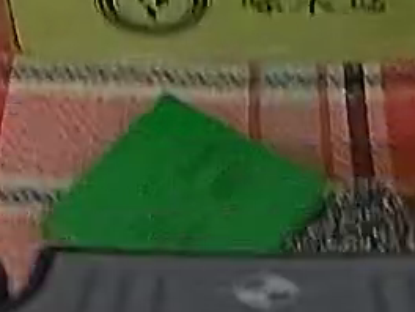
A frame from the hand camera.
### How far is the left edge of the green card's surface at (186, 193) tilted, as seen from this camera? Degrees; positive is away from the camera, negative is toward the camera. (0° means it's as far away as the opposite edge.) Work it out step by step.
Normal (right, down, forward): x=-0.03, y=-0.54, z=-0.84
Result: 3

